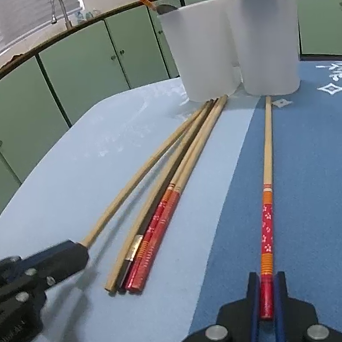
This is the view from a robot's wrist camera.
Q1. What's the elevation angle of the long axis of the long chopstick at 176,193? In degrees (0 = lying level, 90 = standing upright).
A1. 0 degrees

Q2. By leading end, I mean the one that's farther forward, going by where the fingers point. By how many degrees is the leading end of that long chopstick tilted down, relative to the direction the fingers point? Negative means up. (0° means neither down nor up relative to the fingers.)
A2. -36

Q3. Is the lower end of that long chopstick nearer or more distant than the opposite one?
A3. nearer

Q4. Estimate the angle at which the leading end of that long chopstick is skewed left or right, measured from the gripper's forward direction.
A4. 9 degrees right

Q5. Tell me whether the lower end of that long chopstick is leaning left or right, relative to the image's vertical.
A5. left

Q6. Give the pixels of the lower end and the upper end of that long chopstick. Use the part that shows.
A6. 136,294 and 226,95

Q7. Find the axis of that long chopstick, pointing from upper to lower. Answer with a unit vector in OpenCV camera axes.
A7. [-0.35, 0.66, -0.66]

